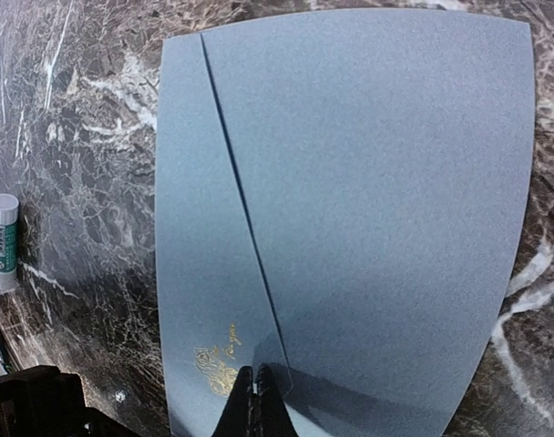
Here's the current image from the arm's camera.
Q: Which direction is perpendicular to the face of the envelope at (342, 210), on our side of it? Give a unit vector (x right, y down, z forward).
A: [-0.45, 0.13, -0.88]
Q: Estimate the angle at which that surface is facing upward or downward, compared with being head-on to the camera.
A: Downward by 6 degrees
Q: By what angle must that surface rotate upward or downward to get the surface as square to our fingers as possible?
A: Turn it downward by 17 degrees
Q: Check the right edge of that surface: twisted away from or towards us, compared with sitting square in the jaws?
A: Towards us
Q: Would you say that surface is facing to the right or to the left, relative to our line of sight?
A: To the left
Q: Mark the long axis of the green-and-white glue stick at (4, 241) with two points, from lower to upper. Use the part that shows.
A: (7, 289) and (4, 194)
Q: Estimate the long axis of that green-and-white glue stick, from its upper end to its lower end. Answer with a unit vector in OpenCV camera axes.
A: [-0.43, 0.83, 0.35]
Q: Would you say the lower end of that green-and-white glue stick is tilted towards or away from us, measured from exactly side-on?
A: Away from us
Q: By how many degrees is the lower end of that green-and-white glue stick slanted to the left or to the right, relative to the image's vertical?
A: To the right by 1 degree
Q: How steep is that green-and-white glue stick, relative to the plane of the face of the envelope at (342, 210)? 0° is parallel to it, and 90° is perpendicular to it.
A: 0 degrees
